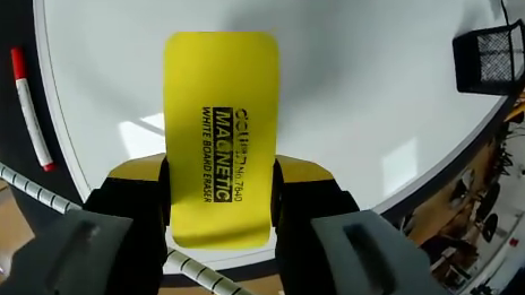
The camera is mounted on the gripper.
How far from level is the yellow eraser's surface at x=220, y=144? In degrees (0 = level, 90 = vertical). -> 4°
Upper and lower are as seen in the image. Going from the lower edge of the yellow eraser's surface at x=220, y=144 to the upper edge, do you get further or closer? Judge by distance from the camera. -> closer
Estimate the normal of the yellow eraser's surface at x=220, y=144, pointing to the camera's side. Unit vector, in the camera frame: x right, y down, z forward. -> x=0.15, y=0.27, z=-0.95
